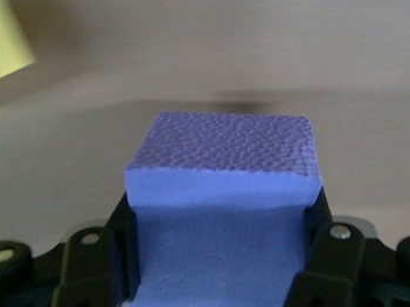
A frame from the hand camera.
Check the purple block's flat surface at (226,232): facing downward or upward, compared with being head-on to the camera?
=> down
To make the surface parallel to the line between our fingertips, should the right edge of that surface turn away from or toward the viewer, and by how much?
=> turn it toward the viewer by 1°
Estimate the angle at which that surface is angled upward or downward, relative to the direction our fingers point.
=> up by 1°
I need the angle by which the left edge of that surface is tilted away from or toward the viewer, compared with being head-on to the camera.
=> away by 2°
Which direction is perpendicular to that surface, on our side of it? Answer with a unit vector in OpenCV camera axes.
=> (-0.07, 0.36, -0.93)
